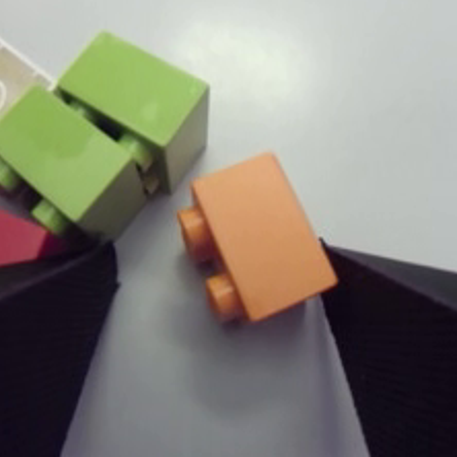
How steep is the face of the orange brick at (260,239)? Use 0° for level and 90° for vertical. 1°
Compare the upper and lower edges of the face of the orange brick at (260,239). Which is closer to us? The lower edge
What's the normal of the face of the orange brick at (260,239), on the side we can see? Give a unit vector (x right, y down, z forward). [0.06, -0.27, -0.96]
